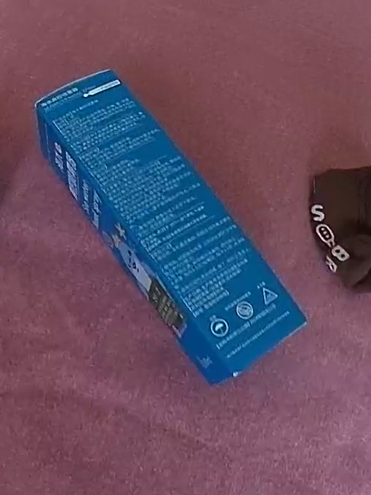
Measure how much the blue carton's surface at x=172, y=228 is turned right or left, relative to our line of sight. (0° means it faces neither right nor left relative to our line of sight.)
right by 8°

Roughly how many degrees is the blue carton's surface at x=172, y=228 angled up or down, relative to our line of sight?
up by 24°

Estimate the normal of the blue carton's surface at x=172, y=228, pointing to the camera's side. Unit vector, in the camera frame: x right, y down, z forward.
(0.16, -0.37, -0.92)

